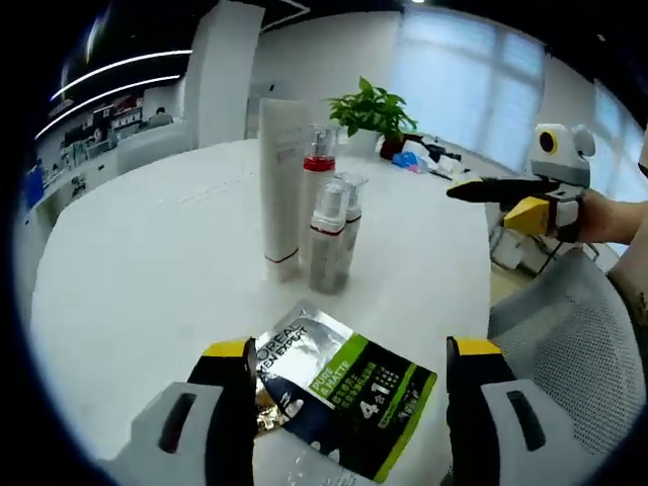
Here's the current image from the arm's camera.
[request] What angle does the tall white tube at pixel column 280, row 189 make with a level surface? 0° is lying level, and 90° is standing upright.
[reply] 88°
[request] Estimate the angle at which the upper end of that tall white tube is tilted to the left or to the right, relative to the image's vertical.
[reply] 2° right
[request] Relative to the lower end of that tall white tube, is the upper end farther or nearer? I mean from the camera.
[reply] nearer
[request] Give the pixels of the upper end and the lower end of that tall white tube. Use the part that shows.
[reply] column 288, row 99 and column 281, row 280
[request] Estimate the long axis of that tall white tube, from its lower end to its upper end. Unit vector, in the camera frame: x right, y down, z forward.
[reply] (0.10, -0.83, -0.55)
